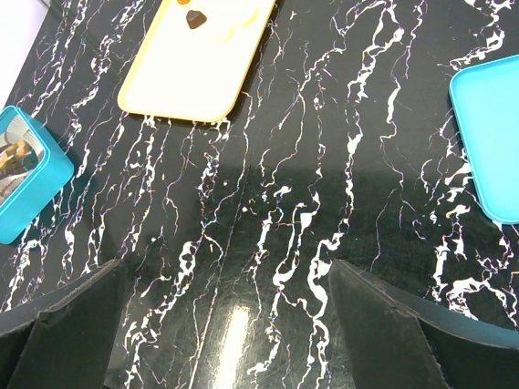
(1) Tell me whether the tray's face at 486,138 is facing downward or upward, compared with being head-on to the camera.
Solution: Upward
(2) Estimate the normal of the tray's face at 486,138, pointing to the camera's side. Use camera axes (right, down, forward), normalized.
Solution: (-0.28, -0.38, -0.88)
